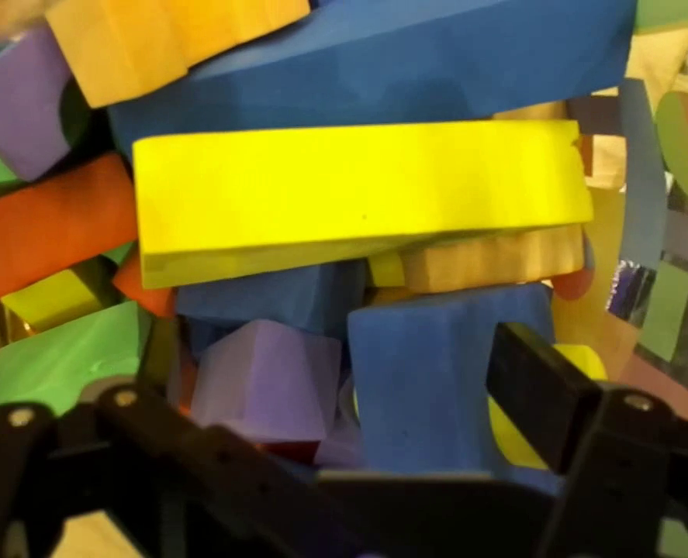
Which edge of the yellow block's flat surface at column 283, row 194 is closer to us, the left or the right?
Left.
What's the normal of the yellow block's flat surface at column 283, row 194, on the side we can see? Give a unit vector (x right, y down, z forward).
[0.30, -0.05, -0.95]
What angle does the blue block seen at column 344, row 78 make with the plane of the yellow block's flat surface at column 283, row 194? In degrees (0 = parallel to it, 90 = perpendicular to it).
14 degrees.
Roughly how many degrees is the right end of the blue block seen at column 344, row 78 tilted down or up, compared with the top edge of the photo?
7 degrees up.
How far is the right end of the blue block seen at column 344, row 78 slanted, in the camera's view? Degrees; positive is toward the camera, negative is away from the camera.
-6
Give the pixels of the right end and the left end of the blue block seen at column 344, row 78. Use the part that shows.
column 631, row 43 and column 107, row 107
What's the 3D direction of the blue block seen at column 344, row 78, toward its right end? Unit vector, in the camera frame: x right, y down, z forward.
[0.99, -0.08, 0.07]
